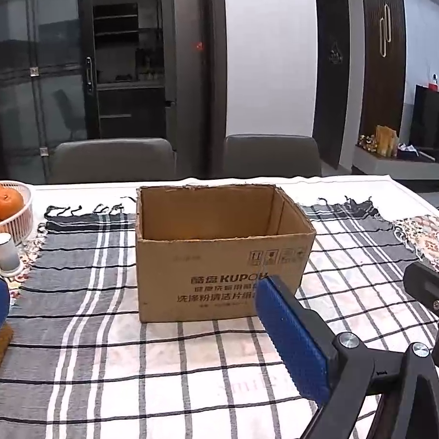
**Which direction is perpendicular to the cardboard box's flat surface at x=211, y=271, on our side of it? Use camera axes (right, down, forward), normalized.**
(0.19, 0.53, -0.82)

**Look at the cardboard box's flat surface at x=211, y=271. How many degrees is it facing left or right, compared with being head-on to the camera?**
Right by 12 degrees.

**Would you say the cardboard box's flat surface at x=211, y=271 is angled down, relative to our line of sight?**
Yes.

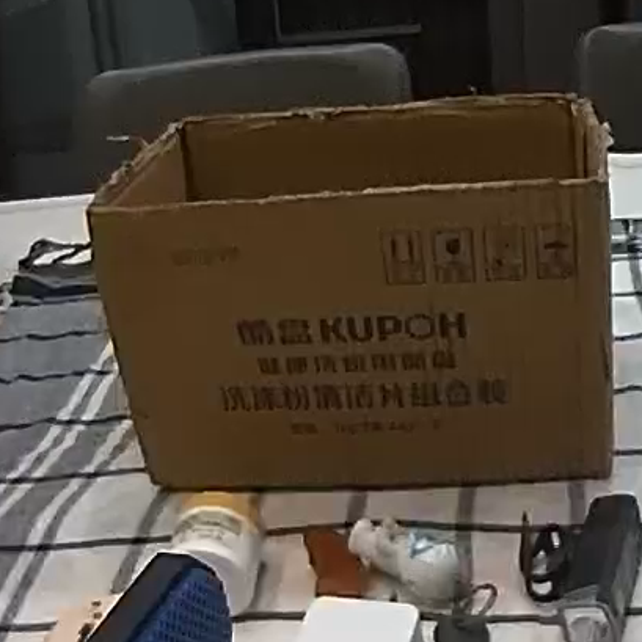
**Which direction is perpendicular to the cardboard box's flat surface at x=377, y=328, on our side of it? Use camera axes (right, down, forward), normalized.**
(-0.18, 0.48, -0.86)

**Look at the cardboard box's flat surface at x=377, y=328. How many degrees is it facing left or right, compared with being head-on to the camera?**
Left by 9 degrees.

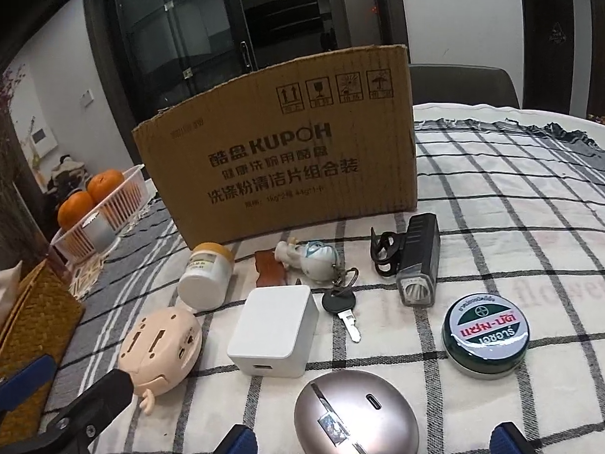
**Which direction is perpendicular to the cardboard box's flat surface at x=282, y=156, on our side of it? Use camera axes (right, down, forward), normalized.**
(-0.11, 0.58, -0.81)

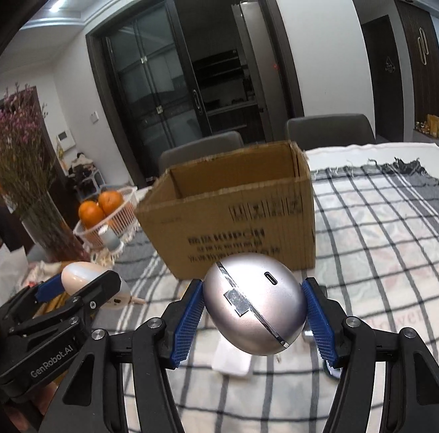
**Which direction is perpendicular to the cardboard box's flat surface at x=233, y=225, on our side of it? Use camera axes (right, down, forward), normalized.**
(-0.18, 0.61, -0.78)

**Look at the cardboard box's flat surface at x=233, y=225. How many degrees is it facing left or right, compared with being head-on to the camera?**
Left by 9 degrees.

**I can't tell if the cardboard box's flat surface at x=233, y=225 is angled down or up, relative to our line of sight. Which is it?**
Down.

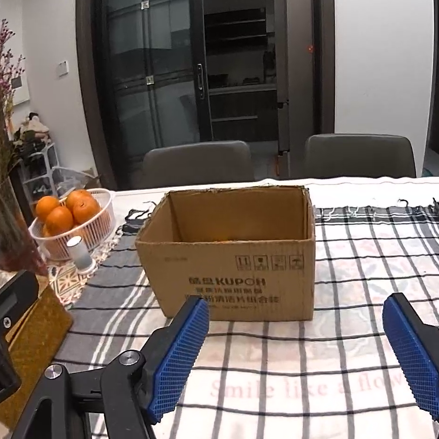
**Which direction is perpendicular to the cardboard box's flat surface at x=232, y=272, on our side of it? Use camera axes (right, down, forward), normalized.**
(-0.20, 0.54, -0.82)

